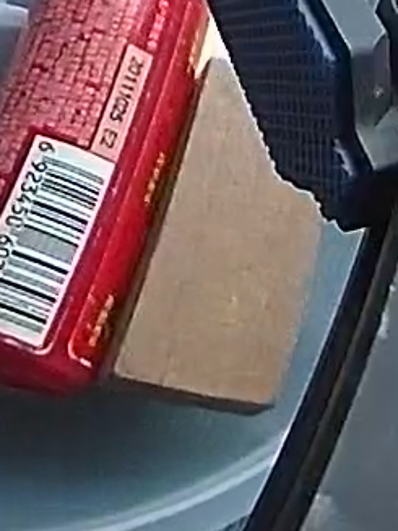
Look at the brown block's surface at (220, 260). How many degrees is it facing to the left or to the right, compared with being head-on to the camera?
Right by 29°.
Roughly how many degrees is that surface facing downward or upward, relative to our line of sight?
Up by 12°.
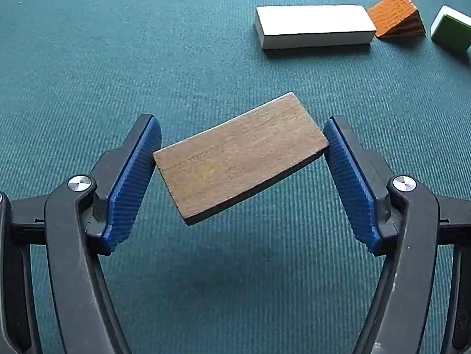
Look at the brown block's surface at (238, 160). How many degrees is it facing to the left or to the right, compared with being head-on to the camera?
Right by 4°.
